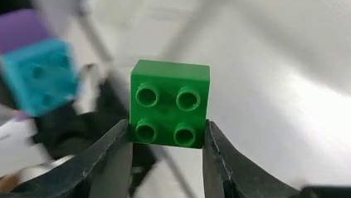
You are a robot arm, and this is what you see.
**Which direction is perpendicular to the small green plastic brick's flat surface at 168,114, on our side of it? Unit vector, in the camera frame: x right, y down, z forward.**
[-0.07, 0.33, -0.94]

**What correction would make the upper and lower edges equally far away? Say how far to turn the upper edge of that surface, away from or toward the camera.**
Turn it 22° away from the camera.

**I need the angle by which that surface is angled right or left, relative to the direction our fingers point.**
3° left.

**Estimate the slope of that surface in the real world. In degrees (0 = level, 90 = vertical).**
47°.

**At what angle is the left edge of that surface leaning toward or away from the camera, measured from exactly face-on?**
5° away.

